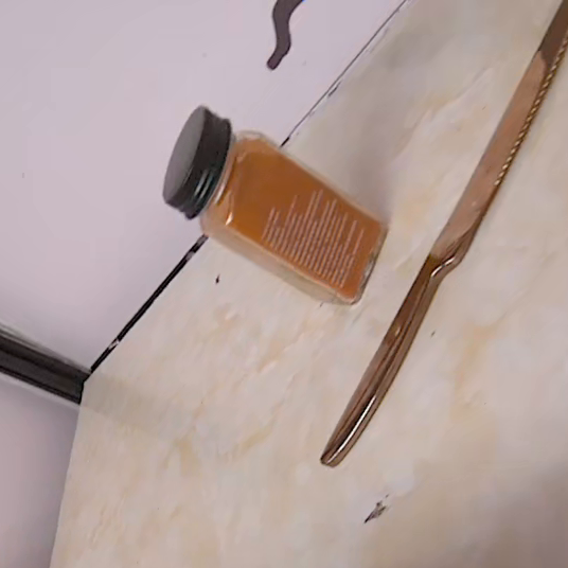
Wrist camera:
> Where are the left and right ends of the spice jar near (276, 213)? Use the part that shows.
(174, 148) and (371, 274)
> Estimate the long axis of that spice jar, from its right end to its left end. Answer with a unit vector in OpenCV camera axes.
x=-0.84, y=-0.43, z=-0.34
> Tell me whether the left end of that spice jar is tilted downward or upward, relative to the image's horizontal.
Upward.
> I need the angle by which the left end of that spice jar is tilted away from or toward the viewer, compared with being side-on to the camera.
Toward the viewer by 18°.
